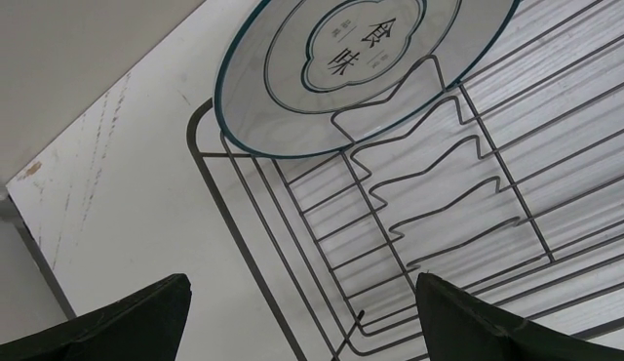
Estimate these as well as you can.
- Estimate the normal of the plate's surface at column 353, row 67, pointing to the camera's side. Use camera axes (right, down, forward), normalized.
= x=0.38, y=0.86, z=-0.34
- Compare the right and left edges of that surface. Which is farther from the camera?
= The right edge
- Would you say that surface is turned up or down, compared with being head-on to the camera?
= Down
